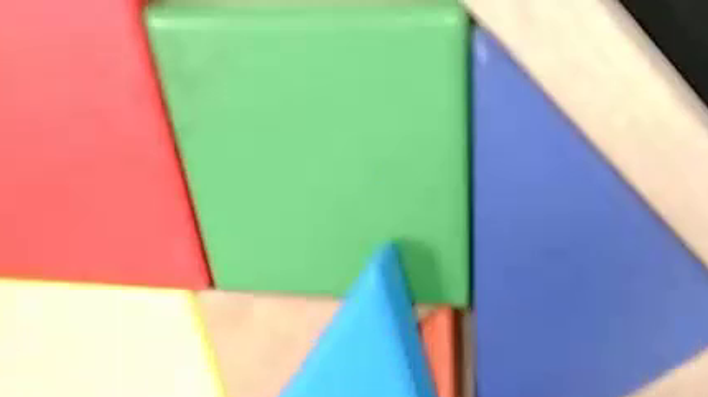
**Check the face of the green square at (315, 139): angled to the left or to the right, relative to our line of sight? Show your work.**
Normal (right, down, forward): [-0.25, 0.41, -0.87]
Result: to the left

